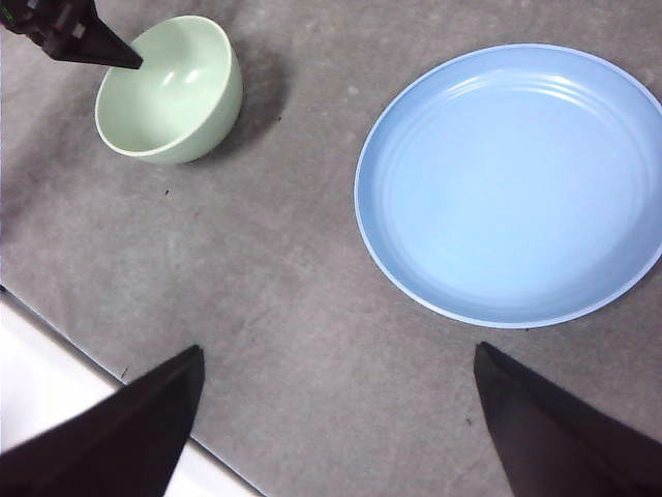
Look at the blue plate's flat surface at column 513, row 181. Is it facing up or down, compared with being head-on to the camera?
Up
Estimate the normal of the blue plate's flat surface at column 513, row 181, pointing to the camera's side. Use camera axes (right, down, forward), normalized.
(-0.32, -0.33, -0.89)
